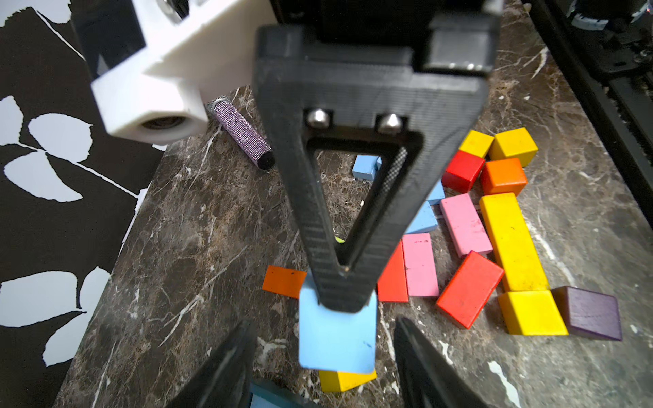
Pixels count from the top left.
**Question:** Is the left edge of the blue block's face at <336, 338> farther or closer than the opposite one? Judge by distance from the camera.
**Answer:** farther

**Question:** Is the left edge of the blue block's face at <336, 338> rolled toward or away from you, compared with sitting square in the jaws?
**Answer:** away

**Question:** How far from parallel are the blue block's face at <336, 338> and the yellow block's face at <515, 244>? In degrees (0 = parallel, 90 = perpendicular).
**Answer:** 31°

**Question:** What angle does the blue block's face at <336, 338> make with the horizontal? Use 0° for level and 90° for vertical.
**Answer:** 31°

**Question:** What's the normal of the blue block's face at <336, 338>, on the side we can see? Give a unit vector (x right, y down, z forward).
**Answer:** (-0.16, 0.06, -0.99)

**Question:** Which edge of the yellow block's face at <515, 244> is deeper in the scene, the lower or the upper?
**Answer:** upper

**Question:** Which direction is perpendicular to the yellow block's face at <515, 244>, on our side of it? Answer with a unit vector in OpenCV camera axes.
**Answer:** (-0.30, -0.43, -0.85)

